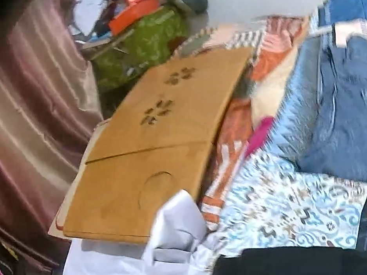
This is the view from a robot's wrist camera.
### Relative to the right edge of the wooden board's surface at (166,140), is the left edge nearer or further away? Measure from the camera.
Further away

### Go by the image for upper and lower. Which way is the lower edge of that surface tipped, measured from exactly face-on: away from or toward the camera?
Toward

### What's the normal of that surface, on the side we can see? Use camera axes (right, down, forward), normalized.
x=-0.42, y=-0.68, z=-0.60

